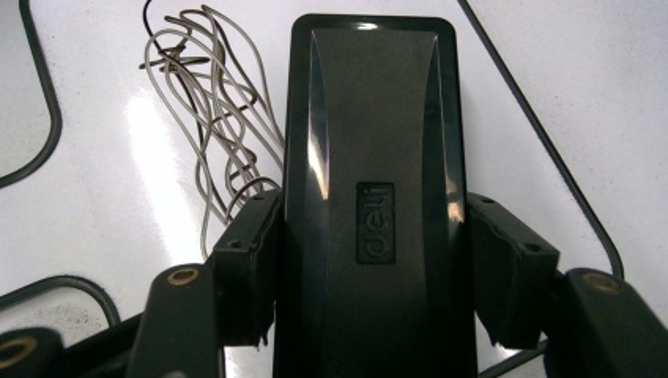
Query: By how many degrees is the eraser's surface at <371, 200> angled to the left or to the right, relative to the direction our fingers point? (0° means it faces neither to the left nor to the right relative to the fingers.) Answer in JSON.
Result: {"direction": "left", "degrees": 1}
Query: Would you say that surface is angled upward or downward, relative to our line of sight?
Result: up
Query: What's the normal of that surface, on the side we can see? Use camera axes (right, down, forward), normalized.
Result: x=-0.01, y=-0.21, z=-0.98
